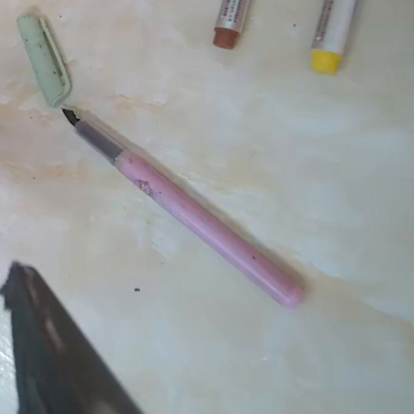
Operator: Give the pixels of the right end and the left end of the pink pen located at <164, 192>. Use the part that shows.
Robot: <299, 301> and <63, 110>
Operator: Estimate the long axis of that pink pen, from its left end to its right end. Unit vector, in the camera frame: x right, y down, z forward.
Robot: x=0.78, y=0.61, z=-0.13
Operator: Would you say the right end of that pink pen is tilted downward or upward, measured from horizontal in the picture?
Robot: Downward.
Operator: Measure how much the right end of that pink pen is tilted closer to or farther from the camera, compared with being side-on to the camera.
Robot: 11° closer to the camera.
